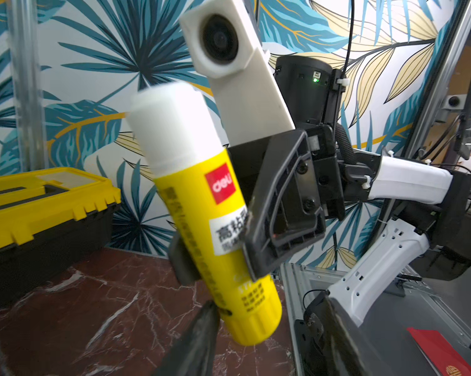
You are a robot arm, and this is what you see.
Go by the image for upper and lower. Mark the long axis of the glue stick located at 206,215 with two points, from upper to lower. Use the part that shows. 154,86 and 258,344
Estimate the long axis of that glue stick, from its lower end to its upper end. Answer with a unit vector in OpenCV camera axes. x=-0.33, y=-0.91, z=-0.24
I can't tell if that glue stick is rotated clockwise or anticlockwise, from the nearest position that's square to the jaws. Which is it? Anticlockwise.
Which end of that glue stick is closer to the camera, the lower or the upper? The upper end.
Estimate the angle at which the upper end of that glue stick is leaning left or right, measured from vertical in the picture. Left by 22°.
